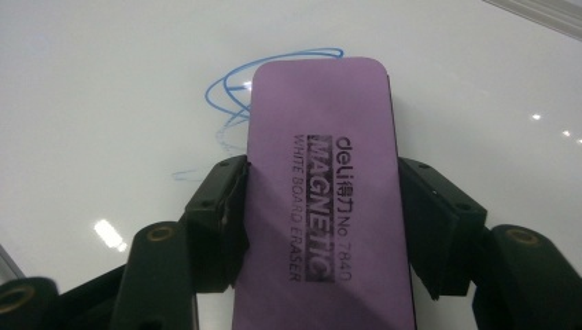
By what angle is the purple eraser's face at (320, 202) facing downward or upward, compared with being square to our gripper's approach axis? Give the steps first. Normal (right, down, forward): (-0.10, -0.27, -0.96)
Fingers: (-0.01, -0.31, 0.95)
Result: 34 deg up
